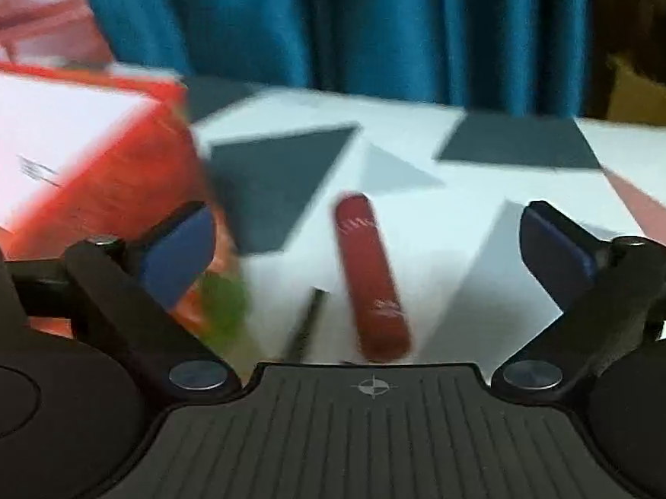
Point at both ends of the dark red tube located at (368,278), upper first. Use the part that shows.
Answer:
(346,193) and (390,362)
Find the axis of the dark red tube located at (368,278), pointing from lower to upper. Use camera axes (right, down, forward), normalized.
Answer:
[-0.14, -0.72, 0.68]
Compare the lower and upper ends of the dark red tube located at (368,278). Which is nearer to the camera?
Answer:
lower
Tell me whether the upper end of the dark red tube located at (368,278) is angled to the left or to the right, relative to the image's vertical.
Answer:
left
